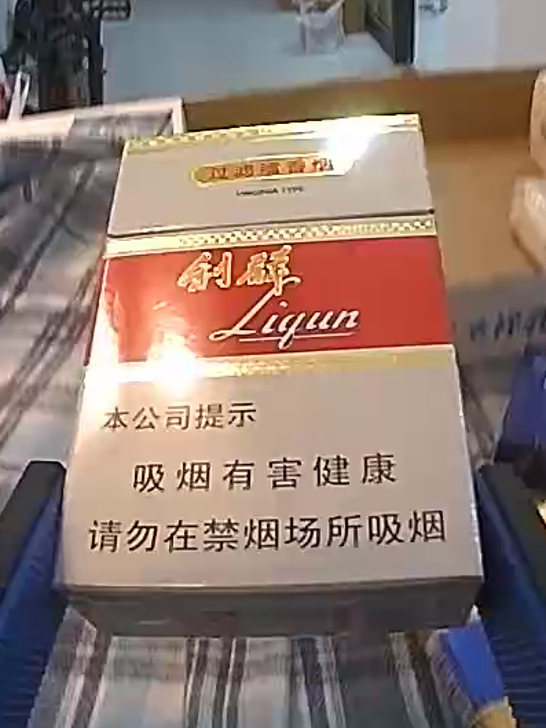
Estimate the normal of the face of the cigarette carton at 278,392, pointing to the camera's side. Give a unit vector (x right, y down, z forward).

(-0.10, -0.54, -0.84)

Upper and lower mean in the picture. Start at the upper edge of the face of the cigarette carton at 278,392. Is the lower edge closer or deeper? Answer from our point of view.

Closer.

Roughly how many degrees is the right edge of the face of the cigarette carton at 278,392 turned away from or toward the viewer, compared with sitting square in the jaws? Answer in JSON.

{"direction": "toward", "degrees": 6}

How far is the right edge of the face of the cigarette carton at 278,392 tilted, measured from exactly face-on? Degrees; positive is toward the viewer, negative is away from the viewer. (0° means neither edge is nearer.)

6

